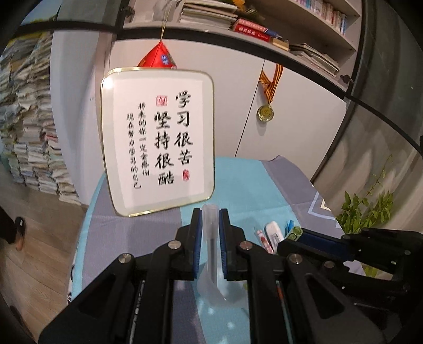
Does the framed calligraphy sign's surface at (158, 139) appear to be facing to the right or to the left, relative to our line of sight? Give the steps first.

Normal (right, down, forward): x=0.48, y=0.24, z=-0.84
Result: to the right

